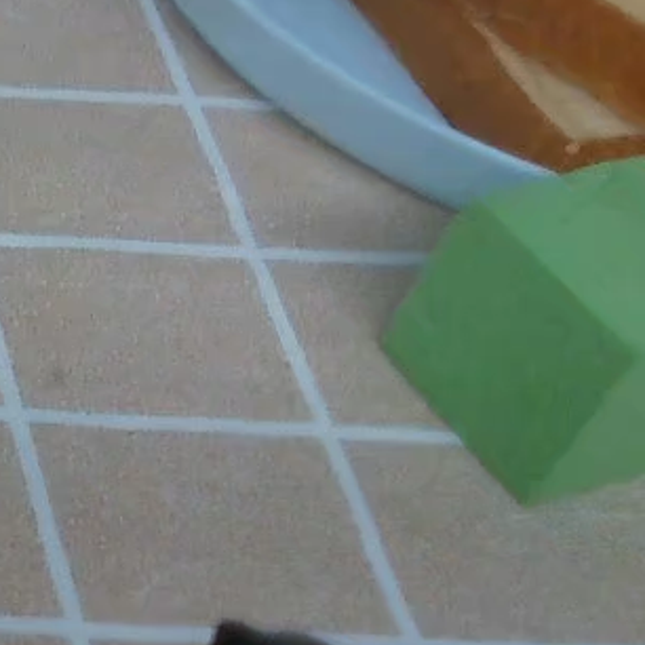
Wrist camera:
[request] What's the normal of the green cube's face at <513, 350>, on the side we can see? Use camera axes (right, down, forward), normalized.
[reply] [-0.73, 0.21, -0.65]
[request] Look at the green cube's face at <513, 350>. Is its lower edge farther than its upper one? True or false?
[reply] True.
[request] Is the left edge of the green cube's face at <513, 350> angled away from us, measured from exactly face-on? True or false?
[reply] True.
